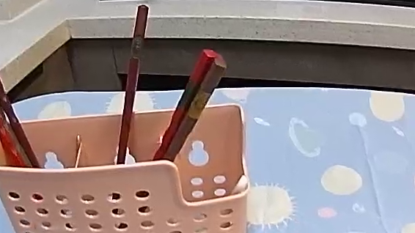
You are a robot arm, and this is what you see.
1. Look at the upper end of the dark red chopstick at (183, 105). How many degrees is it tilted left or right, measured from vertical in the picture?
26° right
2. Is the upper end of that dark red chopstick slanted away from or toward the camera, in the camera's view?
Toward the camera
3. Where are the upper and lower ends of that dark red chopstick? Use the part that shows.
(211, 50) and (156, 161)
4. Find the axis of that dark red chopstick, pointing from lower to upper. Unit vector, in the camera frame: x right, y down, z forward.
x=0.39, y=-0.72, z=-0.57
